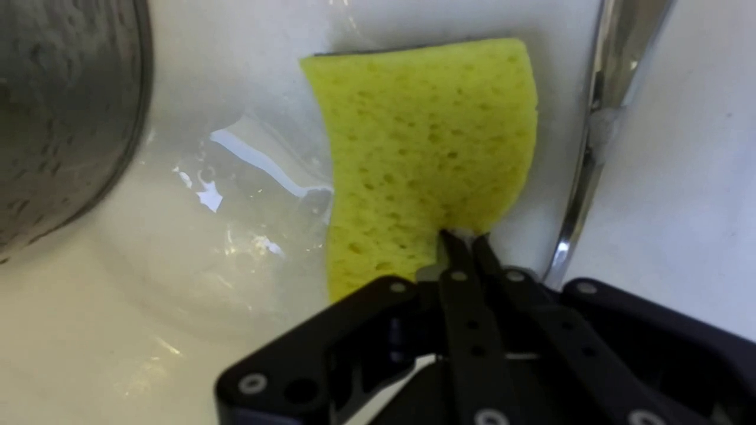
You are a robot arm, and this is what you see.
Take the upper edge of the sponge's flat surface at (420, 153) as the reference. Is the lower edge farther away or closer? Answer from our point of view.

Farther away

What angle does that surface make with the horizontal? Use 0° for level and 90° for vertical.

2 degrees

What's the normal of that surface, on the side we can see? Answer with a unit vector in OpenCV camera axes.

(-0.07, 0.34, -0.94)

